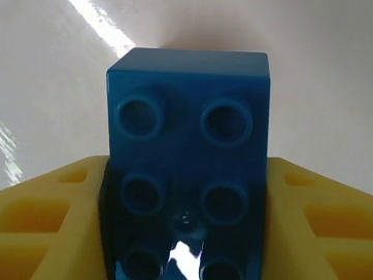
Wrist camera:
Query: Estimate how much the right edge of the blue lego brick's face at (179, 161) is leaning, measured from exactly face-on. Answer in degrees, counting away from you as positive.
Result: -8
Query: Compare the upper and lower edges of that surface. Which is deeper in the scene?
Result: the lower edge
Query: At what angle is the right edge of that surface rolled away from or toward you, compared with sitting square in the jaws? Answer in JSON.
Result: {"direction": "toward", "degrees": 7}
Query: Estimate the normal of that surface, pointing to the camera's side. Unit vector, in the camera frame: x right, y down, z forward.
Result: x=-0.11, y=0.39, z=-0.91
